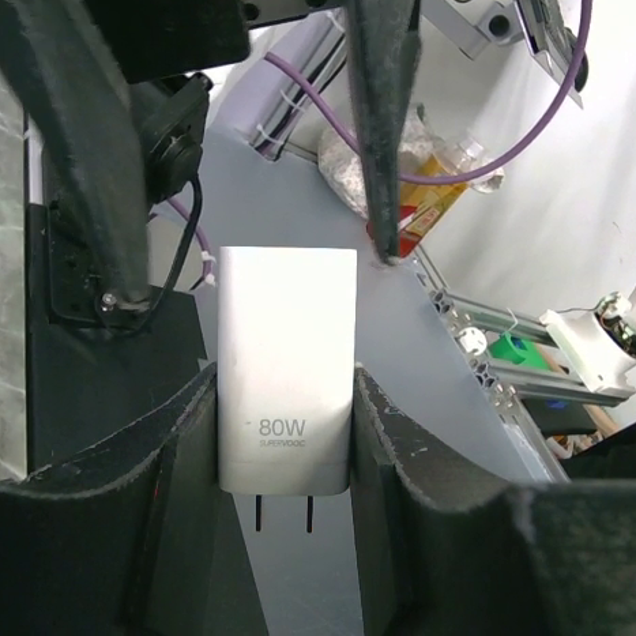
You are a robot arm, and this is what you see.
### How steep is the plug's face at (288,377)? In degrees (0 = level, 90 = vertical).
59°.

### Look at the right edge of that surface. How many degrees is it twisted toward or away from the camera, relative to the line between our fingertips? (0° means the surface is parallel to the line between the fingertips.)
Away from the camera by 2°.

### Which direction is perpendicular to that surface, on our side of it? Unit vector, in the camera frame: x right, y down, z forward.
[0.03, 0.06, -1.00]

